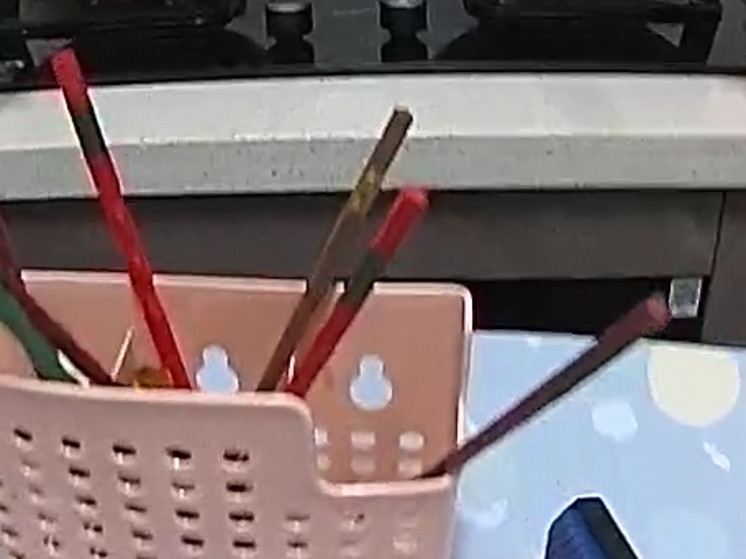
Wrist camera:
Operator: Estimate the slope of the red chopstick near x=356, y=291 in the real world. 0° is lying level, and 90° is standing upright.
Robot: 63°
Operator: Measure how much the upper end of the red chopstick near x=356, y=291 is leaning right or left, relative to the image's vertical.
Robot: 31° right
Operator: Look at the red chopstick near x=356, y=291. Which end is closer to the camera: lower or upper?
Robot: Upper
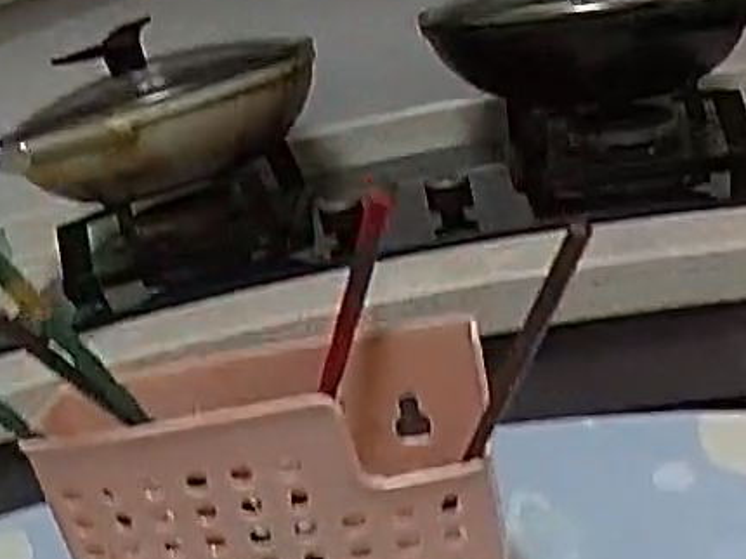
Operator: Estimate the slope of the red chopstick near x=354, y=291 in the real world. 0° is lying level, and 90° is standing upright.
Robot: 63°
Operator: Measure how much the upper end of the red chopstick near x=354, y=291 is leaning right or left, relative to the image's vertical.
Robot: 15° right
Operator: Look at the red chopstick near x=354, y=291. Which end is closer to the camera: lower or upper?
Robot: Upper
